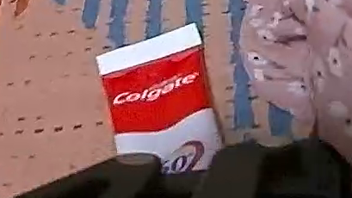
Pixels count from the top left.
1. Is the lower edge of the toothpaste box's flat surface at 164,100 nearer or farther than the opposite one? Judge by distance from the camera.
Nearer
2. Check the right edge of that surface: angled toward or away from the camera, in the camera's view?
Toward
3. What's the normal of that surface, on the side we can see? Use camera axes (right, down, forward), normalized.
x=-0.23, y=-0.76, z=-0.60
